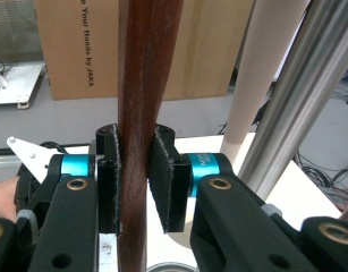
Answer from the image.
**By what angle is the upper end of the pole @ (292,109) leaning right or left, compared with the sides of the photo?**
26 degrees right

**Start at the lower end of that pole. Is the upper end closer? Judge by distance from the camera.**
yes

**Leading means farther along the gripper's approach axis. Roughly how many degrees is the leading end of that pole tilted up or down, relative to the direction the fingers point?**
71 degrees down

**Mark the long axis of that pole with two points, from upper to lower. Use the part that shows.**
(345,0) and (252,194)

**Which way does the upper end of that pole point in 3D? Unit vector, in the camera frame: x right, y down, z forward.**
(0.11, -0.79, -0.60)

